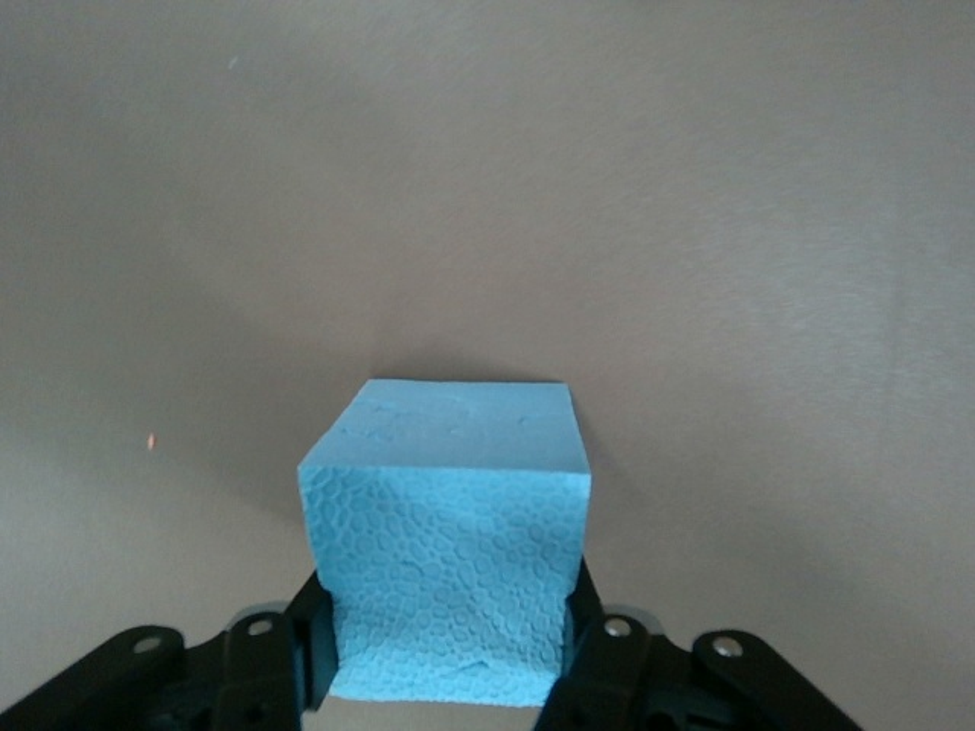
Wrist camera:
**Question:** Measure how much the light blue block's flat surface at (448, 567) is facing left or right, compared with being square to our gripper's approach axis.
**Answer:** Left by 1 degree

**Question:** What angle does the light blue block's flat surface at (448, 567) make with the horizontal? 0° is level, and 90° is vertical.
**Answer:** 4 degrees

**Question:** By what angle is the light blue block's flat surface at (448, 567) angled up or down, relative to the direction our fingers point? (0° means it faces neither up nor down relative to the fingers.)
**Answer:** Down by 14 degrees

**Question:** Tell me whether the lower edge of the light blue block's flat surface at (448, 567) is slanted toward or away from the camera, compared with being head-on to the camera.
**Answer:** Away from the camera

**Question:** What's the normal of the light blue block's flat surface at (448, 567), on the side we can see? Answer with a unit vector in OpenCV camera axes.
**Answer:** x=-0.02, y=0.31, z=-0.95

